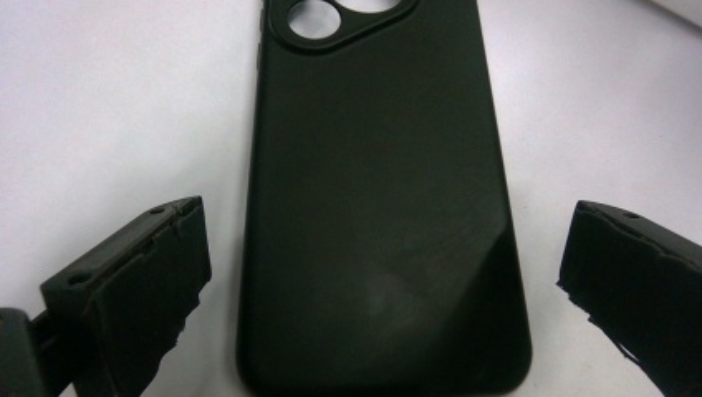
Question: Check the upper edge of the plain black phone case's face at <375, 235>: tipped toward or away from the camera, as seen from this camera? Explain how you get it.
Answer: Normal (right, down, forward): [0.09, -0.29, -0.95]
Result: away

